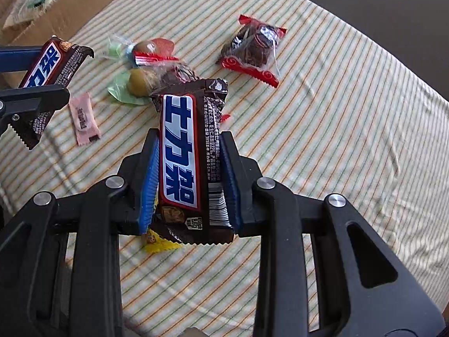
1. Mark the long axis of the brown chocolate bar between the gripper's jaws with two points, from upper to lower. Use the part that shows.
(186, 78) and (189, 244)
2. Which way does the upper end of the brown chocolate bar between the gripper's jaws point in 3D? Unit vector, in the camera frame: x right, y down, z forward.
(-0.05, -1.00, -0.01)
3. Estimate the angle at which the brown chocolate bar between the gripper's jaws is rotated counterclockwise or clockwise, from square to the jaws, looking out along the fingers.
2° counterclockwise
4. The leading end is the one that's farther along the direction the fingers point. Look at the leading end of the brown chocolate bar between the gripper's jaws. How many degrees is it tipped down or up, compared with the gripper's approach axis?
53° up
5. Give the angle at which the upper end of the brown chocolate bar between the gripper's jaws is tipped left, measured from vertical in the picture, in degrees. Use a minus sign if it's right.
1
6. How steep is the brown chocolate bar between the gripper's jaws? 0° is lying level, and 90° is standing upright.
11°
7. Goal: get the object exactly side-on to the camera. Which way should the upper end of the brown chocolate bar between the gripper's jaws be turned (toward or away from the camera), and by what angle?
turn it 2° toward the camera
